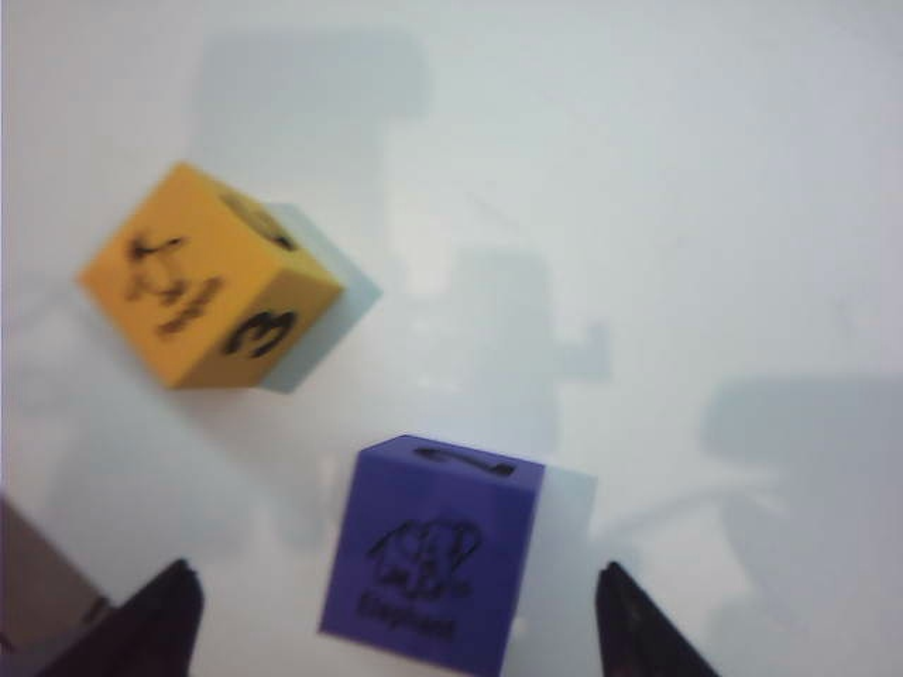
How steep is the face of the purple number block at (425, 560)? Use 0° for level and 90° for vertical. 1°.
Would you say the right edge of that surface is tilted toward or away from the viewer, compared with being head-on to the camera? Toward.
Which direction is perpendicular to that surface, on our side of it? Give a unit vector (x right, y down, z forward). [-0.20, -0.09, -0.98]
